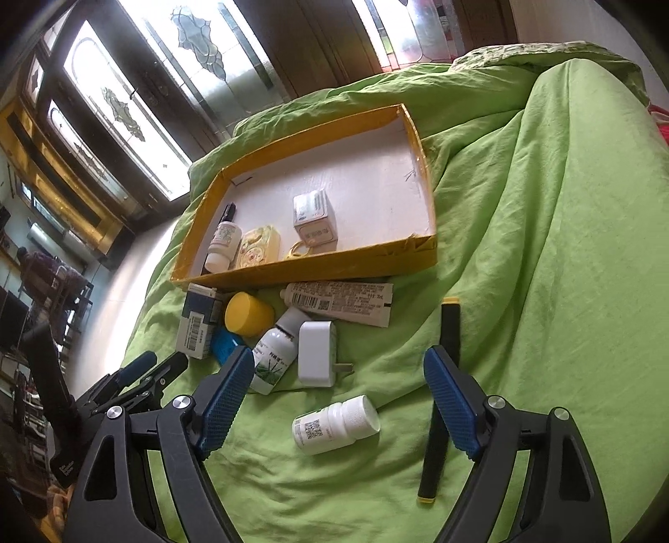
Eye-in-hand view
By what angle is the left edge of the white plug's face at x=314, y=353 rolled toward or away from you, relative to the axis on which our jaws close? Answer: 20 degrees away
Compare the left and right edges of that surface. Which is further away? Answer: left
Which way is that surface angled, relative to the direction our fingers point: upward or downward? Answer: up
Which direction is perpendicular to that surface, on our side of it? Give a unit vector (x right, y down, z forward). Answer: [-0.34, -0.36, -0.87]
